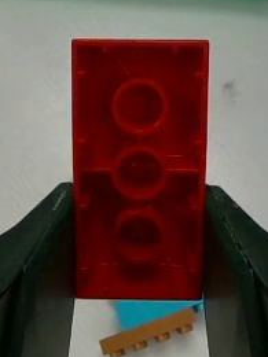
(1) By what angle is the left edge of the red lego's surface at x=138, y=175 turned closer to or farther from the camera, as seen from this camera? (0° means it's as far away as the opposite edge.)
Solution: farther by 1 deg
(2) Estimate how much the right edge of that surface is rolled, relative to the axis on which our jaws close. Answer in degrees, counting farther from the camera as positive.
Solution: 0
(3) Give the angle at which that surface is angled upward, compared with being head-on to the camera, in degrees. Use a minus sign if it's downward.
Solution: -13
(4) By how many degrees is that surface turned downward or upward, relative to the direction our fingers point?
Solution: up by 42 deg
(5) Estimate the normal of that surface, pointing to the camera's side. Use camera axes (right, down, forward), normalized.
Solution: x=-0.03, y=0.22, z=-0.97
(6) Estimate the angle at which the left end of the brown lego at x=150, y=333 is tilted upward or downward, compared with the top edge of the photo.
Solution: down by 20 deg
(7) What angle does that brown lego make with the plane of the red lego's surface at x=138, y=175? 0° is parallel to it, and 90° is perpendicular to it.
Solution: 11 deg
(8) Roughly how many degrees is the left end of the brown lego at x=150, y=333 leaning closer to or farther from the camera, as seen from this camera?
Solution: closer by 3 deg
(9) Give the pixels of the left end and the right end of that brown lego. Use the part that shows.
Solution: x=102, y=350 and x=196, y=316
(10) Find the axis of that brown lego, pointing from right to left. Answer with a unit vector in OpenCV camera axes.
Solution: x=-0.95, y=0.30, z=-0.10
